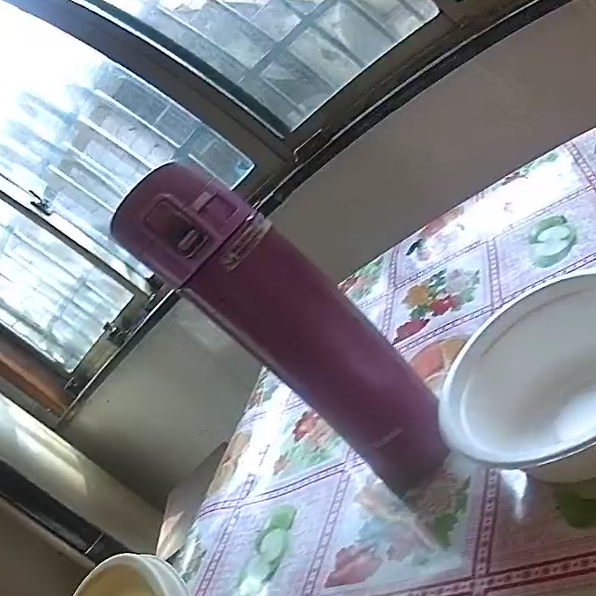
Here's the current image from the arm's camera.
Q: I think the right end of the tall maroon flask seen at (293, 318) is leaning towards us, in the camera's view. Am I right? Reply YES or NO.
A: NO
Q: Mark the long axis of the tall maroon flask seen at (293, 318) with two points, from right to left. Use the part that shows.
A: (430, 472) and (139, 182)
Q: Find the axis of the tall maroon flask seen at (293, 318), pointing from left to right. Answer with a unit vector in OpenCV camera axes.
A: [0.67, 0.70, 0.24]
